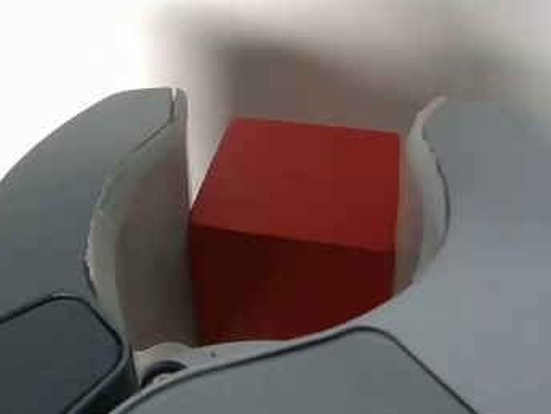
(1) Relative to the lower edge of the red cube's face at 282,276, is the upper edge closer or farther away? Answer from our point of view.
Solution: Closer.
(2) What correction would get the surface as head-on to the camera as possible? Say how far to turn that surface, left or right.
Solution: Turn it 9 deg right.
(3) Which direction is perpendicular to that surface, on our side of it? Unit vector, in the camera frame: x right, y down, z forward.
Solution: (-0.12, 0.54, -0.83)
